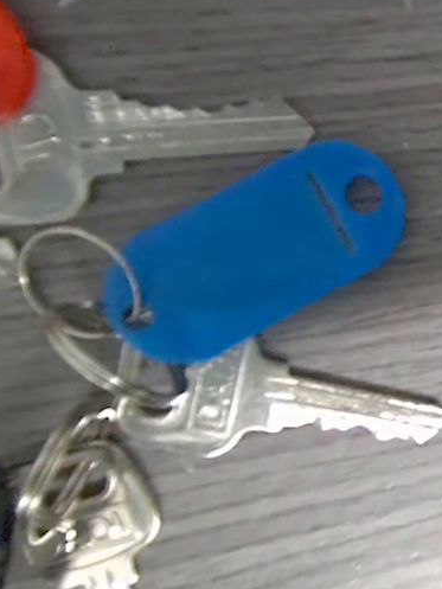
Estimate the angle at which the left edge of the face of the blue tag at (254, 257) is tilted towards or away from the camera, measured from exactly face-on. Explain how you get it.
Normal (right, down, forward): (-0.21, 0.10, -0.97)
Result: 10 deg away
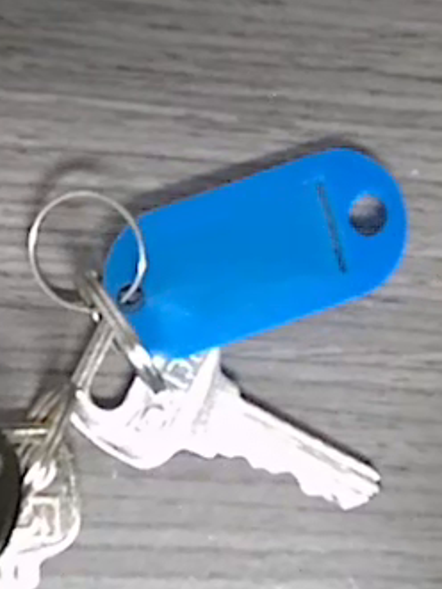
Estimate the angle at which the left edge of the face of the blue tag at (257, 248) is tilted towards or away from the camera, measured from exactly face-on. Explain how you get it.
Normal (right, down, forward): (0.23, 0.00, -0.97)
Result: 15 deg towards
